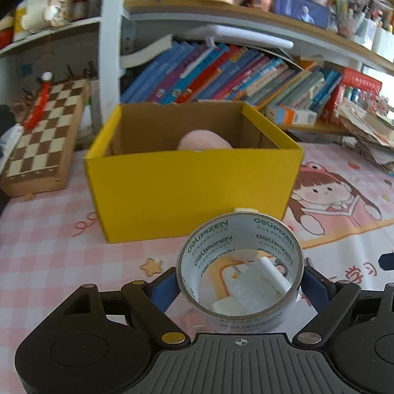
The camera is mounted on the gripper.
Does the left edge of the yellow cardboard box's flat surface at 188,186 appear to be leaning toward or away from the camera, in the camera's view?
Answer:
Toward.
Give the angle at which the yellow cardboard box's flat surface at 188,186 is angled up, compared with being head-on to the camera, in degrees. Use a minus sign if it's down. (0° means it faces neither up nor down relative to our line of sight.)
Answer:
-35
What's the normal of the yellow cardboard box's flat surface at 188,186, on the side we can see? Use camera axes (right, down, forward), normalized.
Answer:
[0.16, 0.61, -0.78]
